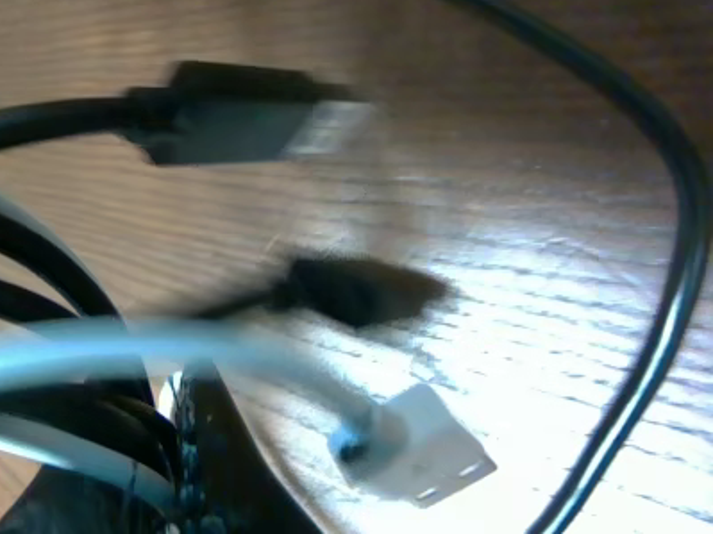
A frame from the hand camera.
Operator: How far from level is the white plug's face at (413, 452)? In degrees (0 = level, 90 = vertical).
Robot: 0 degrees
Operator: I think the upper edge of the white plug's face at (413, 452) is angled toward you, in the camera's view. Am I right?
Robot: yes
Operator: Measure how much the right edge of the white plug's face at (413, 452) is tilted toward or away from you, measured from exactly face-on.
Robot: toward me by 24 degrees
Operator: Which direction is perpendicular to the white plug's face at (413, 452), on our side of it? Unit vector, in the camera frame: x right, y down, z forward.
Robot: (-0.41, 0.23, -0.88)
